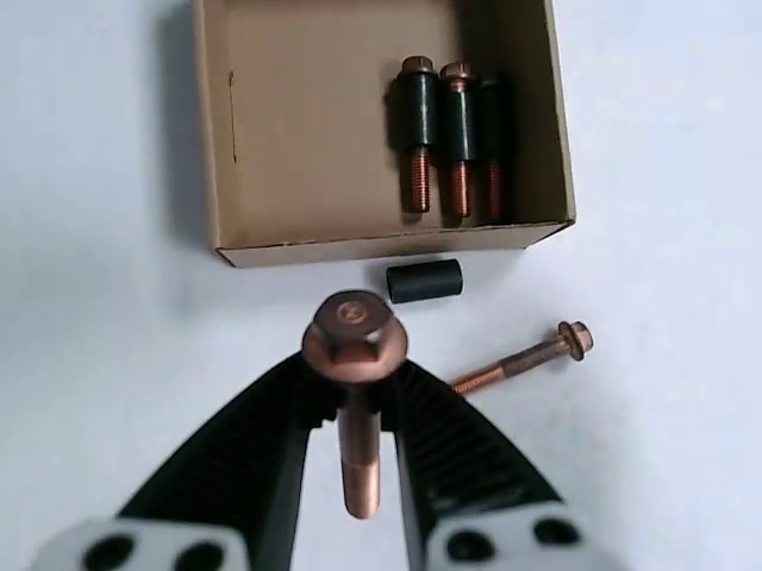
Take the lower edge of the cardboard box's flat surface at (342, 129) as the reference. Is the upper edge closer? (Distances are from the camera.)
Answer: No
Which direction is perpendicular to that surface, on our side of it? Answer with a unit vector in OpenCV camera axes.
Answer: [0.10, -0.14, -0.99]
